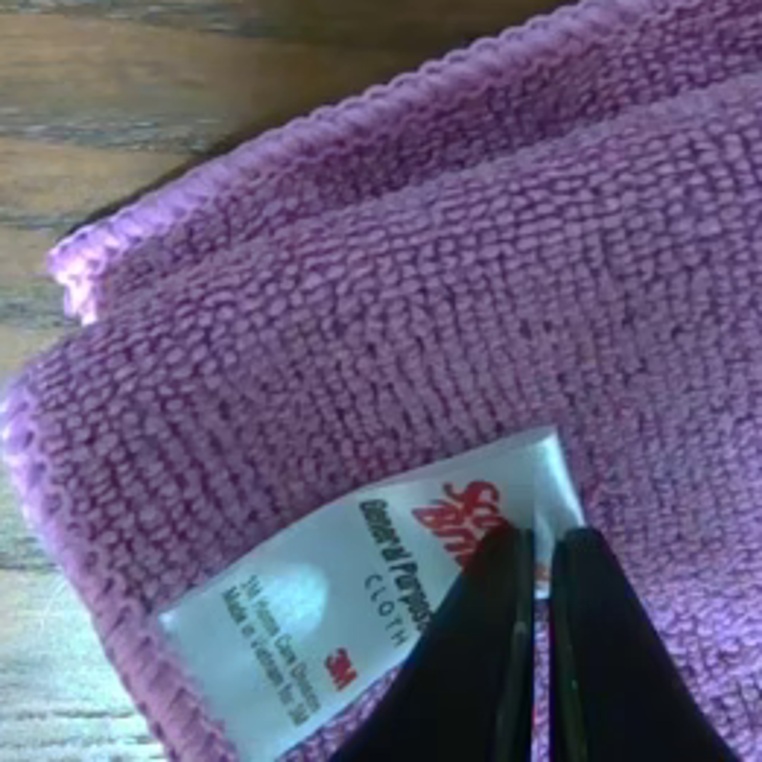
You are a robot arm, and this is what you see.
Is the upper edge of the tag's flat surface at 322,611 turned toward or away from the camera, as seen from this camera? toward the camera
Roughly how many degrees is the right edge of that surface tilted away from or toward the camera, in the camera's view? toward the camera by 5°
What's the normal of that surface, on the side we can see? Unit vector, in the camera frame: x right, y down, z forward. x=-0.03, y=0.29, z=-0.96
